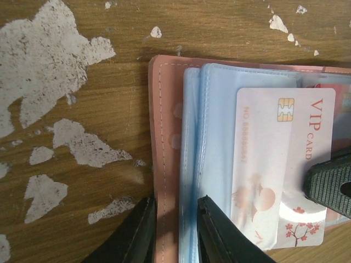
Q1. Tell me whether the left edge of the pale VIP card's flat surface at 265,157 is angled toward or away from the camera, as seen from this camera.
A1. Toward

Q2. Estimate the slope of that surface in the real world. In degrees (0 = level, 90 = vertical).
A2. 8°

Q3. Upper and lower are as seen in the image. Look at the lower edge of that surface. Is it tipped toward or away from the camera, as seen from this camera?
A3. Away

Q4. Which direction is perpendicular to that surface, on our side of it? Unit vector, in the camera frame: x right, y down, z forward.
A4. x=0.28, y=0.18, z=-0.94

